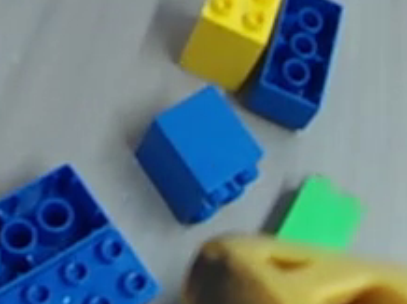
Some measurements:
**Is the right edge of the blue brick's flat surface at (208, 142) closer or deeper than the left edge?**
deeper

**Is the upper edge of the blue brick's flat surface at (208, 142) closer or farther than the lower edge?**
farther

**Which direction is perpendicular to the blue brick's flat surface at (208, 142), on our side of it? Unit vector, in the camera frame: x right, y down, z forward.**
(0.29, -0.44, -0.85)

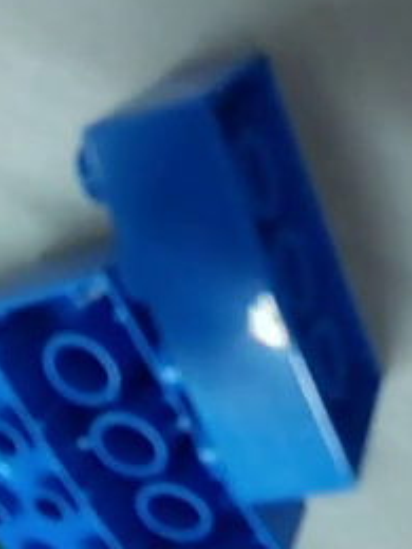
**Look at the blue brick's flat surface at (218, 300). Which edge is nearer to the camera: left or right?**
right

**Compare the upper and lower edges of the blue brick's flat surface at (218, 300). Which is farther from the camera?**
lower

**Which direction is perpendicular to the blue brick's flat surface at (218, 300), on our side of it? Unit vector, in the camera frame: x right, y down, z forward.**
(-0.30, 0.42, -0.86)

